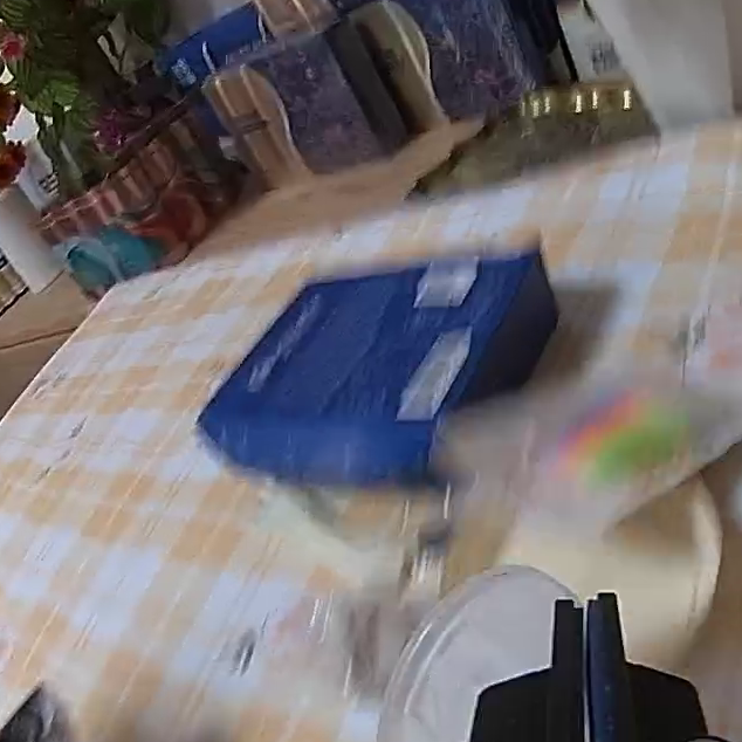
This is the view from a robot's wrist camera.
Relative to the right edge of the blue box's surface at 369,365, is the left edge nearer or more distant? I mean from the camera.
more distant
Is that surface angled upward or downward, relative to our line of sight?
up
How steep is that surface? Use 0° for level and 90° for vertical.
1°
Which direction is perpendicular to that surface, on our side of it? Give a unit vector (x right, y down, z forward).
(-0.46, -0.73, -0.51)
